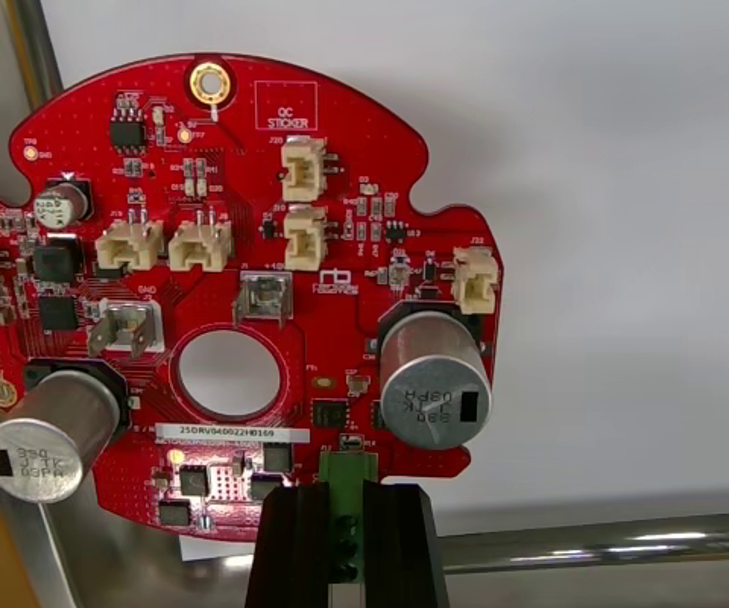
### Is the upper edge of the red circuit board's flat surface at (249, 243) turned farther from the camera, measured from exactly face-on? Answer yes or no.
no

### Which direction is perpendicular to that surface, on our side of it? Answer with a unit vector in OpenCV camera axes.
(0.02, 0.42, -0.91)

